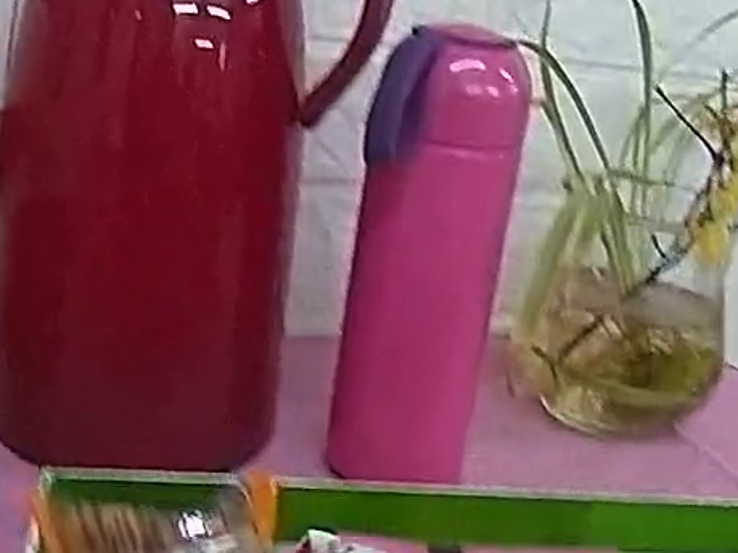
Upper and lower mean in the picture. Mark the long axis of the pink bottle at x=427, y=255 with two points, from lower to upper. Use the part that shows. x=388, y=485 and x=466, y=26
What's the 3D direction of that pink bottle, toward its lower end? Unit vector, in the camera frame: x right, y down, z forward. x=-0.14, y=0.92, z=0.36
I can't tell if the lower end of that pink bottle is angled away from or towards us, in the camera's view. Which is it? away from us
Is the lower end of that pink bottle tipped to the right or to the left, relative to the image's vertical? to the left
